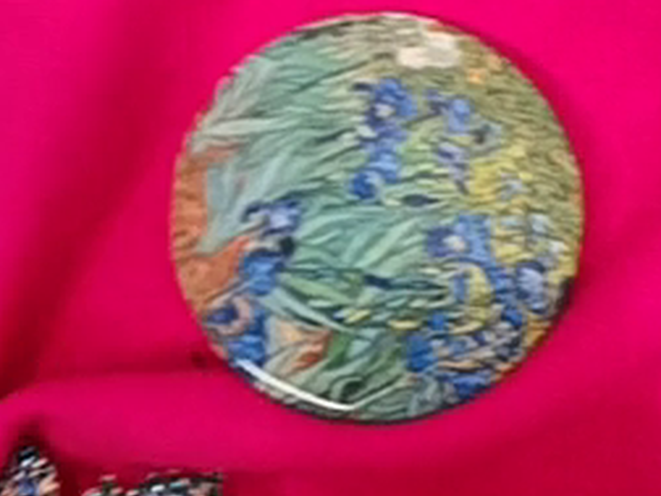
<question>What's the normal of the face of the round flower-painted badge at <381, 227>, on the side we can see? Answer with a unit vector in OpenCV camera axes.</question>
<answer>x=-0.09, y=-0.22, z=-0.97</answer>
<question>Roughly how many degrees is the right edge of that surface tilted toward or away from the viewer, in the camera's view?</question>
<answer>Toward by 2 deg.</answer>
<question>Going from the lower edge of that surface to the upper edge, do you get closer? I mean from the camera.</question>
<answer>No.</answer>
